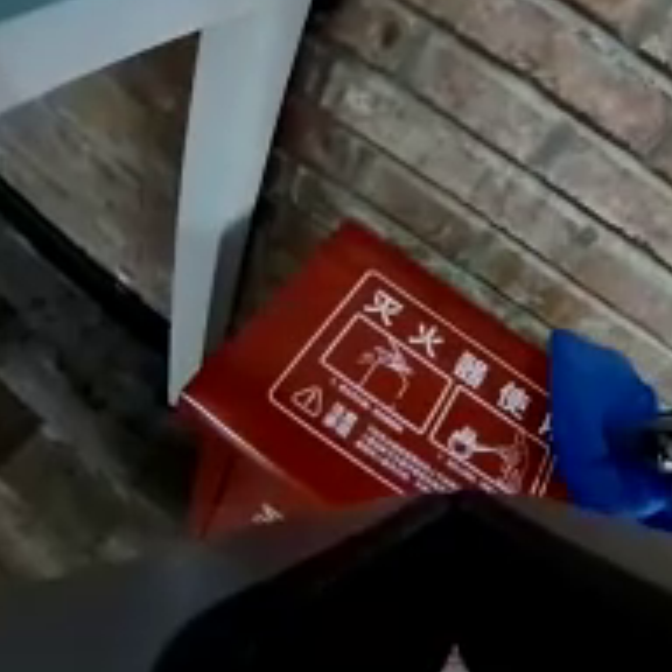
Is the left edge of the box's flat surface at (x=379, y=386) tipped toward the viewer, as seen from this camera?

yes

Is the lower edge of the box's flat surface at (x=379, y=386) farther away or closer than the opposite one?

closer

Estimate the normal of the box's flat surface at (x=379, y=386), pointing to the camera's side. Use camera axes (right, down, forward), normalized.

x=0.21, y=-0.42, z=-0.88

